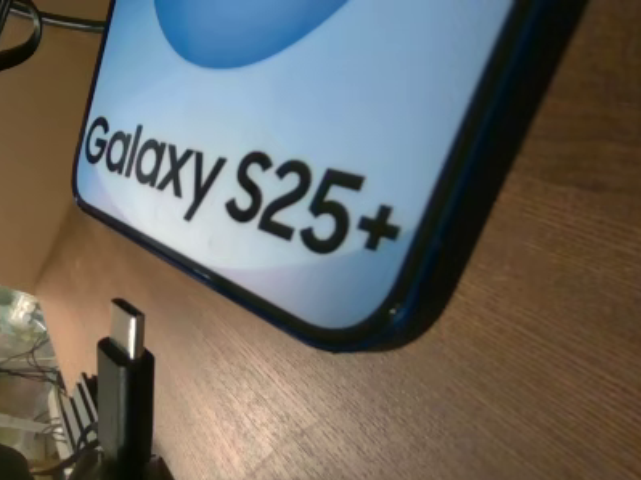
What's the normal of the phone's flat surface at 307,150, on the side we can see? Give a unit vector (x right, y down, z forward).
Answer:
[-0.59, -0.14, -0.80]
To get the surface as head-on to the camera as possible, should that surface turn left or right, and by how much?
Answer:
Turn it 39 degrees right
